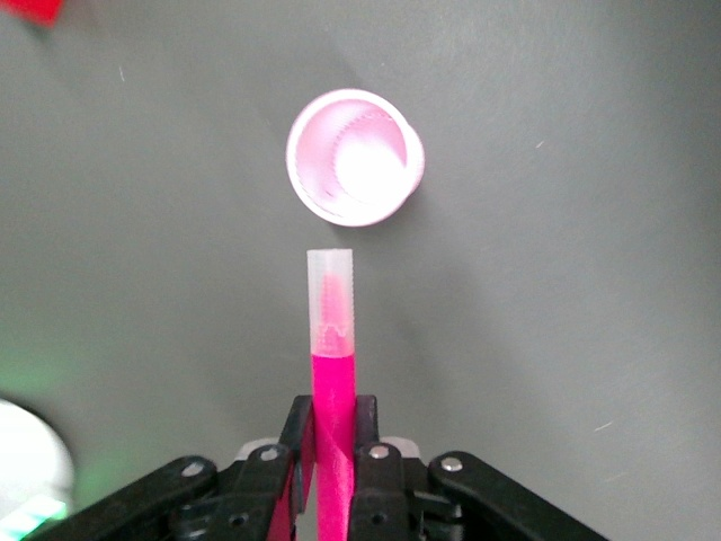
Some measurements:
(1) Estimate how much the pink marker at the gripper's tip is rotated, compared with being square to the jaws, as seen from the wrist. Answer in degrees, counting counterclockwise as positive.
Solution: 1
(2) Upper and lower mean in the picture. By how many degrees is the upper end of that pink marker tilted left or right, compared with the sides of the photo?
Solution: 1° left
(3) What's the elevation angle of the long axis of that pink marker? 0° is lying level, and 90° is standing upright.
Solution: 18°
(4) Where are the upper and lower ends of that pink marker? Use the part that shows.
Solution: (x=329, y=249) and (x=336, y=540)
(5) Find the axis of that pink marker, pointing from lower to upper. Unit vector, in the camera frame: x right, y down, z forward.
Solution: [-0.03, -1.00, 0.09]
